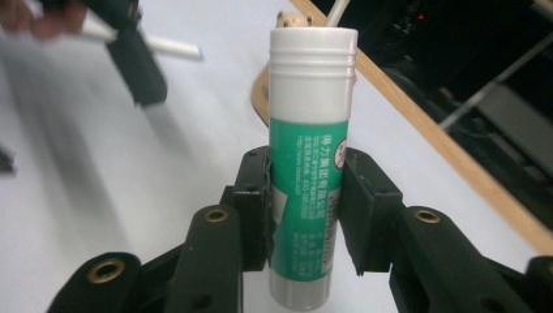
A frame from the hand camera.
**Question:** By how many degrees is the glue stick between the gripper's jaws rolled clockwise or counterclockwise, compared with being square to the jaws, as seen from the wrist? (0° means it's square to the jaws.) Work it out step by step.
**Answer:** Ends: upper 313,27; lower 301,310
Axis, lower to upper (right, down, forward): [0.01, -0.96, -0.29]
Fingers: [-0.01, -0.31, 0.95]
Result: 0°

